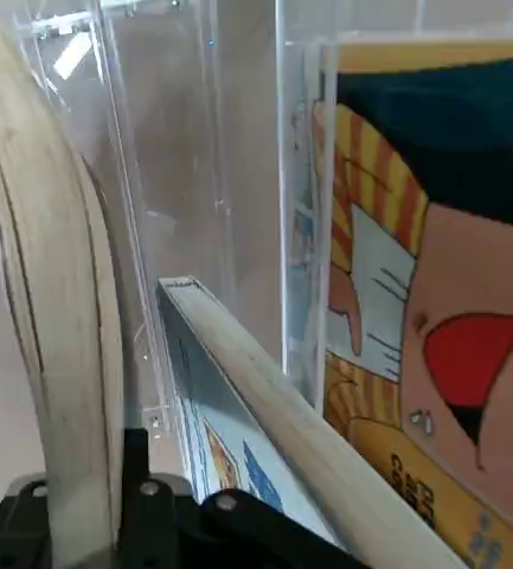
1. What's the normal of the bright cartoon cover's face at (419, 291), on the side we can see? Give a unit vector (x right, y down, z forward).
(-0.92, 0.22, -0.34)
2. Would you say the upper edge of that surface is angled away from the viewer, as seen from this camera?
no
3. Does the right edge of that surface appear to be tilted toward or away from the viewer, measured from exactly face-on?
toward the viewer
